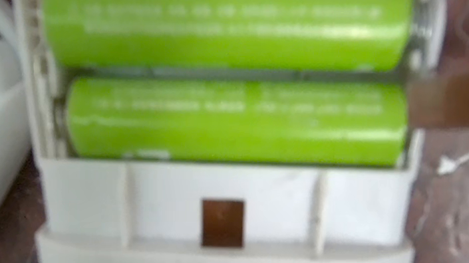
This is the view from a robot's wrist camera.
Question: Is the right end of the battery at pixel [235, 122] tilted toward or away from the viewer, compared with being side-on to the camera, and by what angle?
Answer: 6° toward

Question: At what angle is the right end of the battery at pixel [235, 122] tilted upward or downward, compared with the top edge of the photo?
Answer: 1° down

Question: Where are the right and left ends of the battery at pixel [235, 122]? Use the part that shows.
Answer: [407, 127] and [65, 118]

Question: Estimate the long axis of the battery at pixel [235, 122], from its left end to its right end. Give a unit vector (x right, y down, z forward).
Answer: x=1.00, y=0.03, z=-0.10

